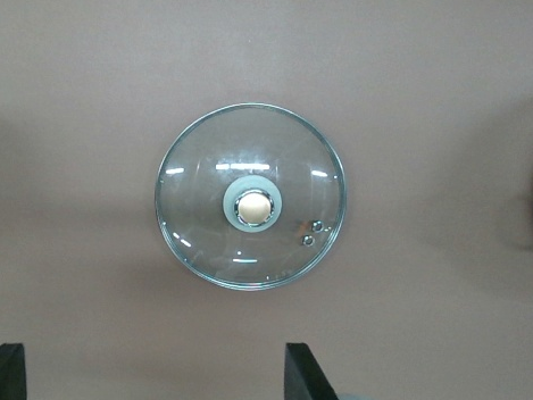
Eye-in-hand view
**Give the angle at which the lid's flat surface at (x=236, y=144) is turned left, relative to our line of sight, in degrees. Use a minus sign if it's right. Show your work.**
Normal (right, down, forward): [0.12, 0.18, -0.98]
Result: -3

